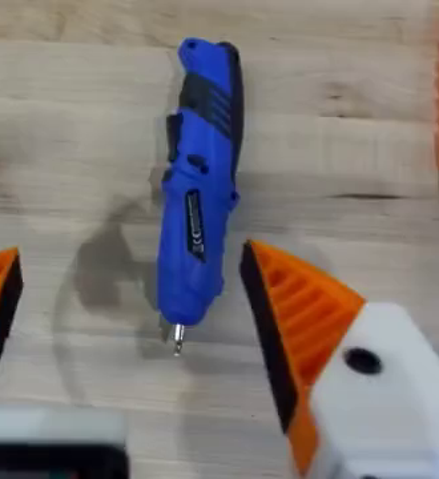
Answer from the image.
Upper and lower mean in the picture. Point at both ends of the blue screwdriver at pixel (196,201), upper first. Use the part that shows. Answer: (217,40) and (177,354)
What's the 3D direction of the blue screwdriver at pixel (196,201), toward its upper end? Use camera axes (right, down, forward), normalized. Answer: [0.12, -0.99, 0.03]
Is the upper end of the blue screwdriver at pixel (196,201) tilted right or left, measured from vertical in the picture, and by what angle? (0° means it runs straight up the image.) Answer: 7 deg right
